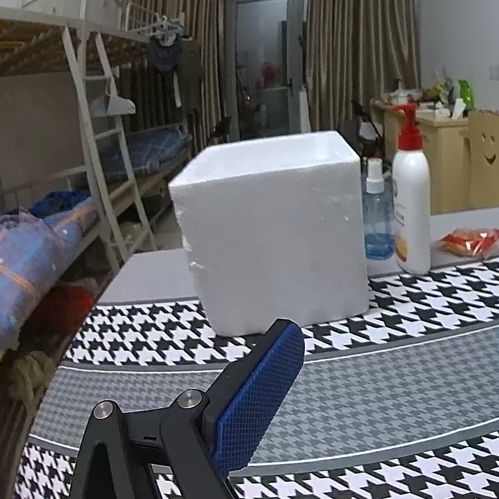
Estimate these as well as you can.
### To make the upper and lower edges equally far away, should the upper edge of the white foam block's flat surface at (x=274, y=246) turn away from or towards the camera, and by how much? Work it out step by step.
Normal (right, down, forward): x=-0.07, y=0.44, z=-0.90
Result: Turn it away from the camera by 26 degrees

